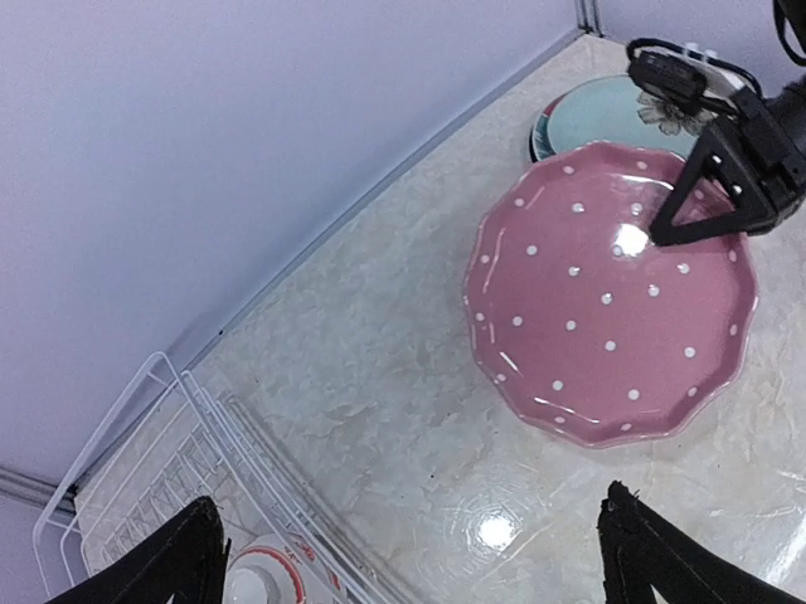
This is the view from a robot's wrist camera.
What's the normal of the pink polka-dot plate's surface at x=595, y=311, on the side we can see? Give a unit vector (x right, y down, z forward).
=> x=-0.52, y=-0.16, z=-0.84
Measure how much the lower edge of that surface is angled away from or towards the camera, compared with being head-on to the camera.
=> Towards by 8 degrees
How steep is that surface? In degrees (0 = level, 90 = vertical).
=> 21 degrees
